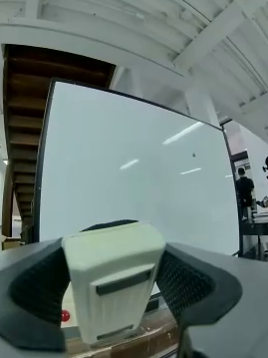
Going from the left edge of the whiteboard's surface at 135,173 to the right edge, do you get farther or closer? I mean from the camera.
farther
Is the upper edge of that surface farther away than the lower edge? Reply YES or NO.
YES
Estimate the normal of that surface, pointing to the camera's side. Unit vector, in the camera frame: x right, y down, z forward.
[0.50, -0.18, -0.85]
